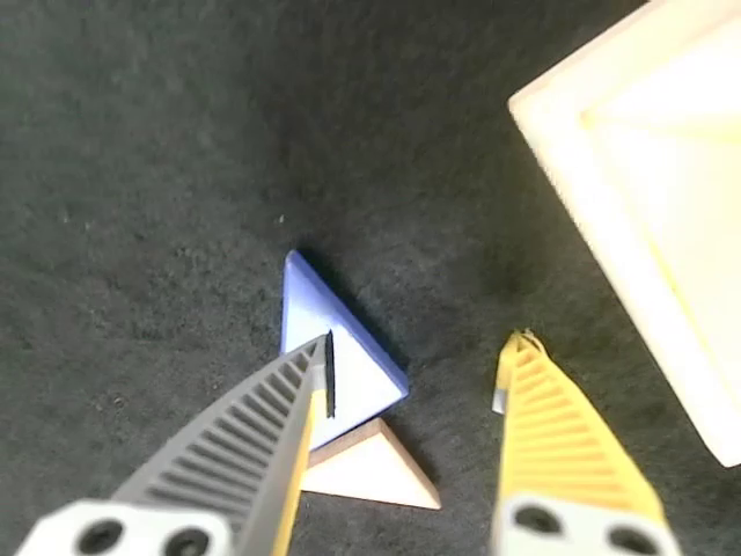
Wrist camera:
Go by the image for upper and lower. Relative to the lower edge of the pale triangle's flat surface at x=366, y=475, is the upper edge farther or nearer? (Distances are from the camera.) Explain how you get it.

Normal (right, down, forward): x=0.05, y=0.43, z=-0.90
Result: nearer

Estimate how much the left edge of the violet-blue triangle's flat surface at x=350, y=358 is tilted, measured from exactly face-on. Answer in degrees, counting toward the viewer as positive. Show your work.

Normal (right, down, forward): x=-0.01, y=0.40, z=-0.92
Result: -3

